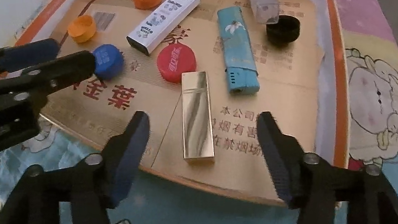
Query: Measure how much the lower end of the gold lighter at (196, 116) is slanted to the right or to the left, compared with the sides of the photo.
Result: right by 3 degrees
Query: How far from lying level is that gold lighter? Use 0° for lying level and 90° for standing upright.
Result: 1 degree
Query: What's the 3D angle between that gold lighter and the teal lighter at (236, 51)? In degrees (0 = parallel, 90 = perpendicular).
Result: 2 degrees
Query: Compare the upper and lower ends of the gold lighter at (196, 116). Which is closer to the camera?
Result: lower
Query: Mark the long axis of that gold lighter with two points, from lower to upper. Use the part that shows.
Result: (199, 161) and (194, 72)
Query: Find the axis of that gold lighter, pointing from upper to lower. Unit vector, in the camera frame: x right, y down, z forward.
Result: x=0.06, y=0.92, z=-0.39
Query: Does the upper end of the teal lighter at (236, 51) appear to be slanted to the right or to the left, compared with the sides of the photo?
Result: left
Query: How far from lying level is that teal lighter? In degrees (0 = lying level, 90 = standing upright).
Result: 3 degrees
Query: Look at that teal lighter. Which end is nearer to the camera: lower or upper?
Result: lower
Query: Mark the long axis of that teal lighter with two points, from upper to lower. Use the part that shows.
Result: (227, 7) and (245, 95)
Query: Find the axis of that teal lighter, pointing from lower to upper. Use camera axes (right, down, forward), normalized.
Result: x=-0.07, y=-0.93, z=0.36
